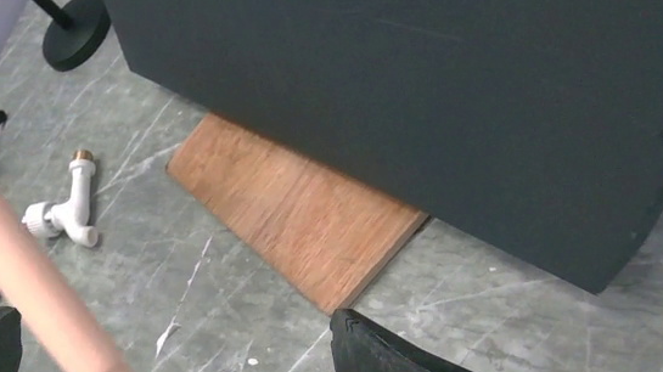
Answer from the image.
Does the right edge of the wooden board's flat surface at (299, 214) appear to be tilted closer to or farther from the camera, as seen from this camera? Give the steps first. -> Normal (right, down, forward): x=-0.34, y=-0.42, z=-0.84
Result: Closer to the camera.
